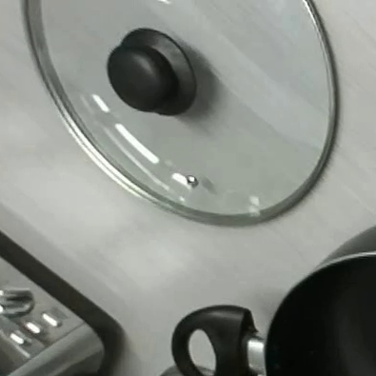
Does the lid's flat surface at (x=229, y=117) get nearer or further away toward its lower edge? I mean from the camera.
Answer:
Further away
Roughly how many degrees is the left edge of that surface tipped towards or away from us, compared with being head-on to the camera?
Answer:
36 degrees away from us
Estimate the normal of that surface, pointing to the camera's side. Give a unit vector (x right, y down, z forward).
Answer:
x=-0.60, y=0.34, z=-0.72
